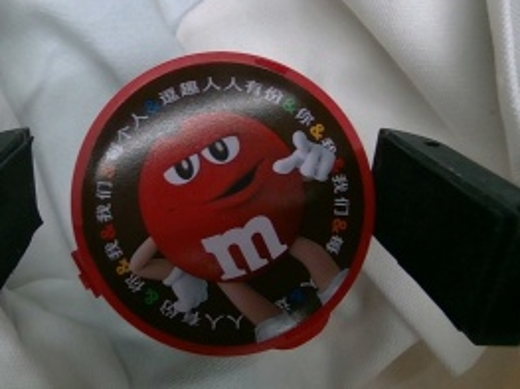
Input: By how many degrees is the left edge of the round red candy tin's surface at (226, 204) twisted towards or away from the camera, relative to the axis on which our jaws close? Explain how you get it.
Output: Normal (right, down, forward): x=0.19, y=0.06, z=-0.98
Line between the fingertips: x=0.98, y=-0.01, z=0.19
Result: 0 deg.
